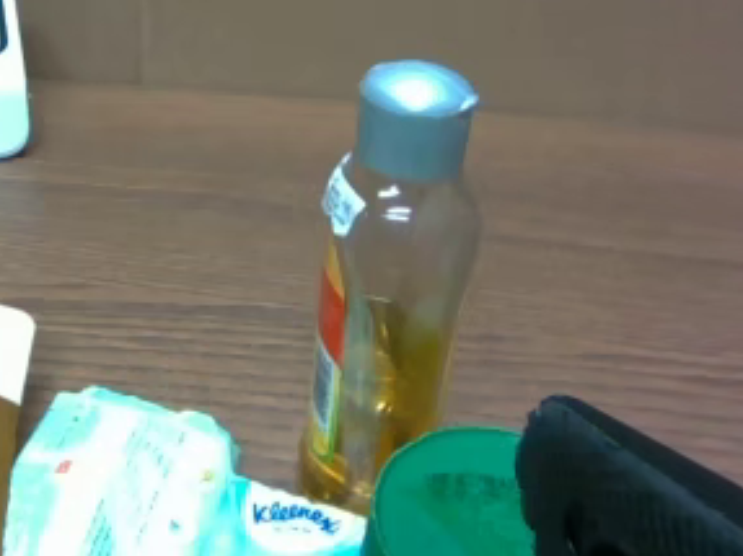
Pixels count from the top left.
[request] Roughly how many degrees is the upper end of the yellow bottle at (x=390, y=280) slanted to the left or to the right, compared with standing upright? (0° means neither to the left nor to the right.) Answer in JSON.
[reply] {"direction": "right", "degrees": 1}
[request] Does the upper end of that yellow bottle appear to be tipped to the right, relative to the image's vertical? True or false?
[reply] true
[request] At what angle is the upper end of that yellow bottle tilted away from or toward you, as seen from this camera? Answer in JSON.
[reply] {"direction": "toward", "degrees": 33}
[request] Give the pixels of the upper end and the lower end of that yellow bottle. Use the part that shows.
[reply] (x=423, y=62) and (x=354, y=510)
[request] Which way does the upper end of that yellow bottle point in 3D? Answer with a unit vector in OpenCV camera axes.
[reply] x=0.14, y=-0.85, z=-0.51
